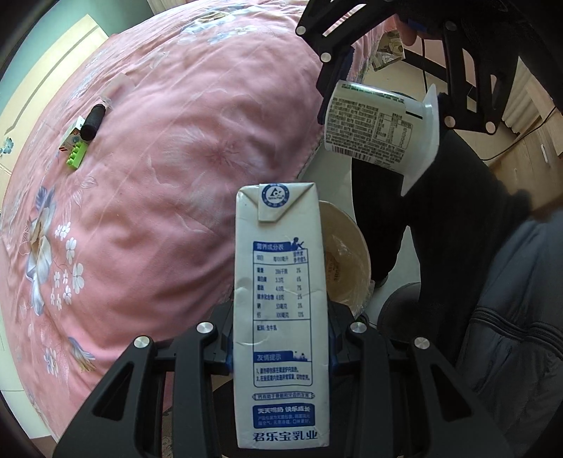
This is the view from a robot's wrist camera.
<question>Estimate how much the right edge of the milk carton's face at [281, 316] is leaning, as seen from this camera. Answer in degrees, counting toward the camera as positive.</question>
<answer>-1</answer>
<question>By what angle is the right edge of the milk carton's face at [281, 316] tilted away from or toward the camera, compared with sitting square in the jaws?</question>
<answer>1 deg away</answer>
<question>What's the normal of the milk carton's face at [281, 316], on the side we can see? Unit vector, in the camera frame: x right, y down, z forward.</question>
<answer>[0.03, -0.39, -0.92]</answer>
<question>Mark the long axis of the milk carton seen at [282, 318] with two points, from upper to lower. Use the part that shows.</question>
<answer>[282, 183] and [282, 449]</answer>
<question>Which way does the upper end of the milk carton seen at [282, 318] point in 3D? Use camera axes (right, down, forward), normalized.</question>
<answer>[0.01, -0.92, 0.39]</answer>
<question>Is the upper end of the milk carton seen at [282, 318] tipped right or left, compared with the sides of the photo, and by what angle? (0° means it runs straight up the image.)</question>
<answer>0 deg</answer>
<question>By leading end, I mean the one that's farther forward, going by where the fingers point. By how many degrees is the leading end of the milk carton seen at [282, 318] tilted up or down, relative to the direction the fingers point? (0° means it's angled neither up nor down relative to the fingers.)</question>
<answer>53 deg up</answer>
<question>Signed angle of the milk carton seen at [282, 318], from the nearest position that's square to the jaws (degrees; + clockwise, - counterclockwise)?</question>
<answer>0</answer>
